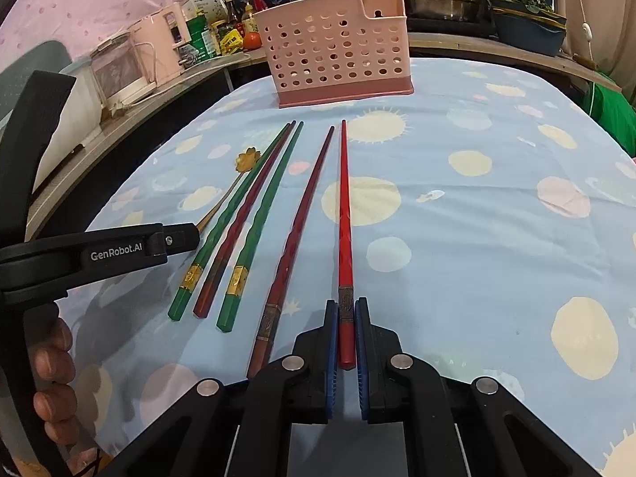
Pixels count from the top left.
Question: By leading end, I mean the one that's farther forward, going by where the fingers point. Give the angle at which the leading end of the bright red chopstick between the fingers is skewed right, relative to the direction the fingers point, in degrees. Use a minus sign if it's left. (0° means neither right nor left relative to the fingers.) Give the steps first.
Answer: Ends: upper [343, 120]; lower [347, 369]
Axis, lower to upper (right, down, forward): x=0.06, y=-0.70, z=0.71
Fingers: x=0.10, y=-0.25, z=0.96
Result: -1

